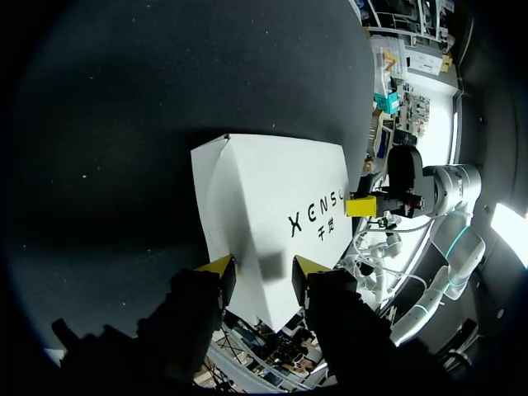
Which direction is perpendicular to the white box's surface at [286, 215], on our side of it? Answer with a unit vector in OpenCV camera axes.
(0.73, -0.03, -0.68)

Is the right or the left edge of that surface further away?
the right edge

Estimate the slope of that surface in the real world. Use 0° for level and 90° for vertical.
21 deg

